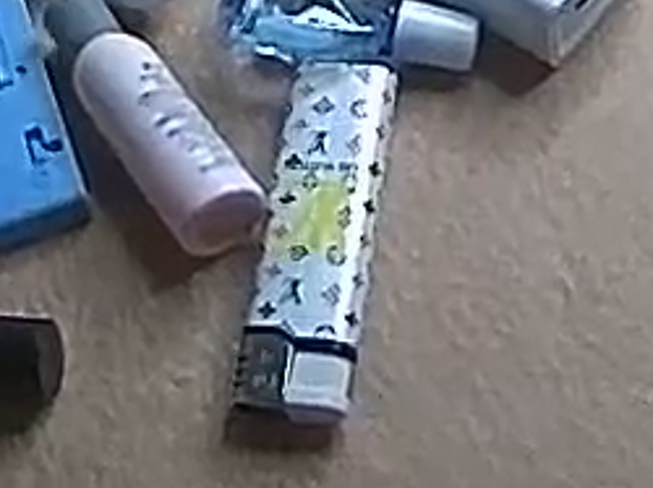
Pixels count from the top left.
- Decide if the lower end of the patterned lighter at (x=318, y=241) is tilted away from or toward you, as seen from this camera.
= toward
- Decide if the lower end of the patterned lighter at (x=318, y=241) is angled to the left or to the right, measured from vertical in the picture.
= left
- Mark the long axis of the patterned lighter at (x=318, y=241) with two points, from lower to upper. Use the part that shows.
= (x=289, y=421) and (x=348, y=60)
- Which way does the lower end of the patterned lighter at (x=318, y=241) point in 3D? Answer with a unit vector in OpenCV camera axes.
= x=-0.14, y=0.88, z=-0.45
